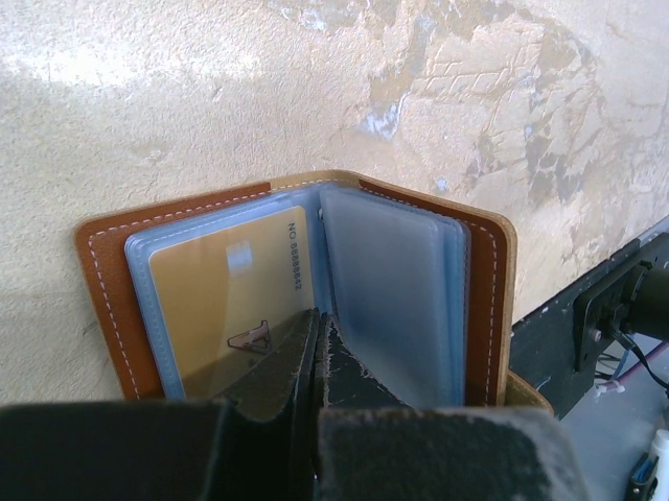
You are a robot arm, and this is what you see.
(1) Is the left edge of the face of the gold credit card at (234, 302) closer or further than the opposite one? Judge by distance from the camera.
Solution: closer
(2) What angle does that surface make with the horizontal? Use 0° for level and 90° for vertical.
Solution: 5°
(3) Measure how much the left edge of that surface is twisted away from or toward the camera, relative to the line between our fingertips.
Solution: 42° toward
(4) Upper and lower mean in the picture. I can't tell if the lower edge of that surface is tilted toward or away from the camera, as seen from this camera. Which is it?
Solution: away
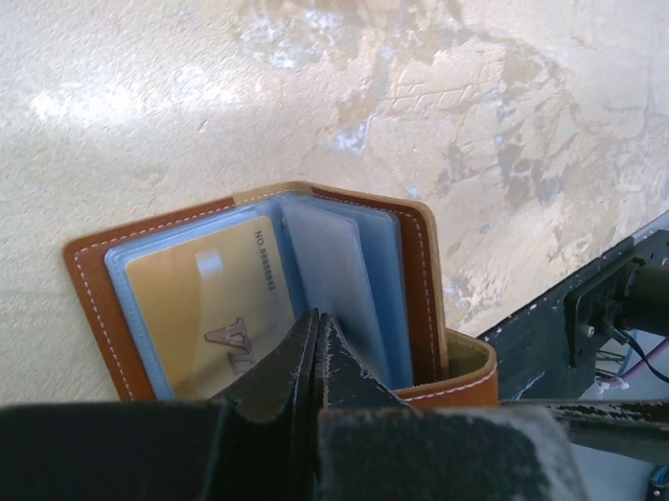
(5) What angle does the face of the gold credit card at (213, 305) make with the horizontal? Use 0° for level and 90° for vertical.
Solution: 2°
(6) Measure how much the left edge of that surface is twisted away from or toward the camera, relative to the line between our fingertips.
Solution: 33° toward
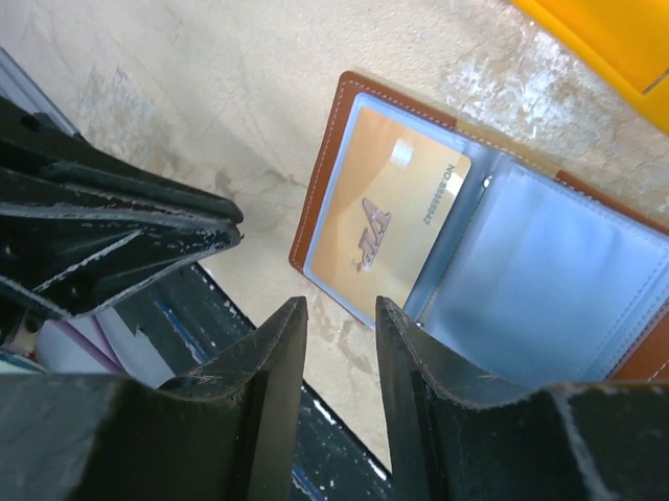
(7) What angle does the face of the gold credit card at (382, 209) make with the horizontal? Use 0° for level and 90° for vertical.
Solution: 2°
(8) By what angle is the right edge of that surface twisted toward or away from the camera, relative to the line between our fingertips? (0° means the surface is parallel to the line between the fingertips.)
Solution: 40° toward
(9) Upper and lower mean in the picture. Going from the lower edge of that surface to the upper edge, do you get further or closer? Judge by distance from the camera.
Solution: closer
